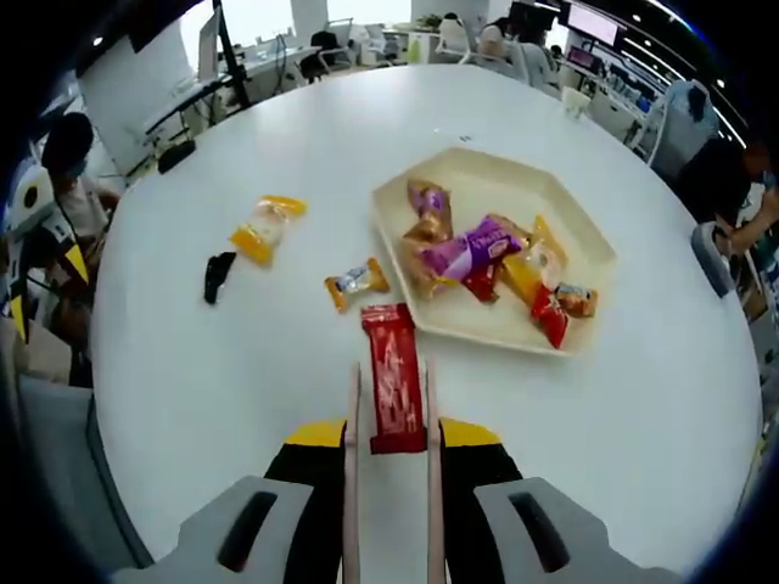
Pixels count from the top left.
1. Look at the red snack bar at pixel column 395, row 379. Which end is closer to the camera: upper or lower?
The lower end
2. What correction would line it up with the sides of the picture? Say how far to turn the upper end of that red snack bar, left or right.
Turn it right by 7°
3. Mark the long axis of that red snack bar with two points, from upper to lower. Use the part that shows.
column 385, row 305 and column 405, row 453
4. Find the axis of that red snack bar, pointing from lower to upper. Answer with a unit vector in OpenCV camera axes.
[-0.12, -0.88, 0.47]
